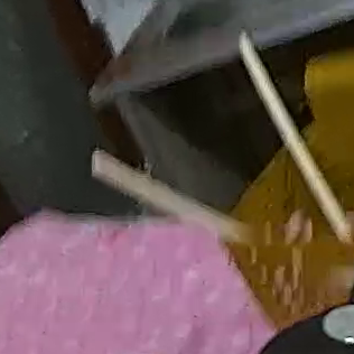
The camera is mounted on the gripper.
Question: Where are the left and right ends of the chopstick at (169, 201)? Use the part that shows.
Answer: (89, 162) and (251, 237)

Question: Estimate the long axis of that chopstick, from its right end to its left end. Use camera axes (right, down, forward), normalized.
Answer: [-0.88, -0.40, -0.27]

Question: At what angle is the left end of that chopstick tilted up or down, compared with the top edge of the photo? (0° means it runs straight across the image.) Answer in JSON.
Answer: {"direction": "up", "degrees": 25}

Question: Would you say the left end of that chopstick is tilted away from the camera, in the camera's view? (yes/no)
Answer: no

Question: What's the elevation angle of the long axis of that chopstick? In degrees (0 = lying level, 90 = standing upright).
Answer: 54 degrees

